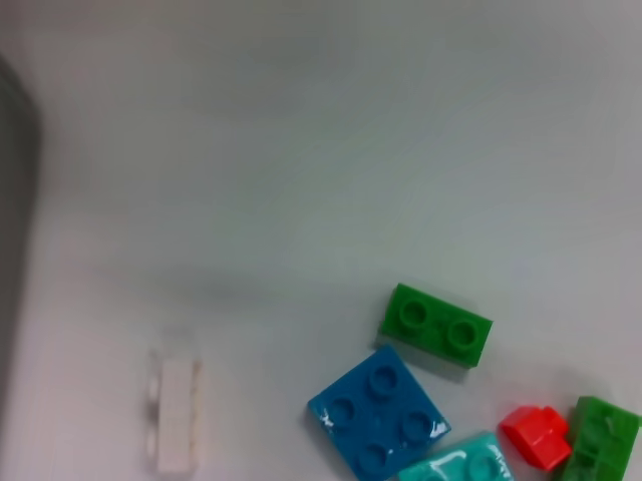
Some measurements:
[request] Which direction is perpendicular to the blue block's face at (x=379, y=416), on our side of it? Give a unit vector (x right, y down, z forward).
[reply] [-0.03, -0.25, -0.97]
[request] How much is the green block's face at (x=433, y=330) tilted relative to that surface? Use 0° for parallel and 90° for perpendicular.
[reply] 3°.
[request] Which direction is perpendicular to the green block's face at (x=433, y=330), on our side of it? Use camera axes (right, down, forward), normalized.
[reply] [-0.07, -0.21, -0.98]
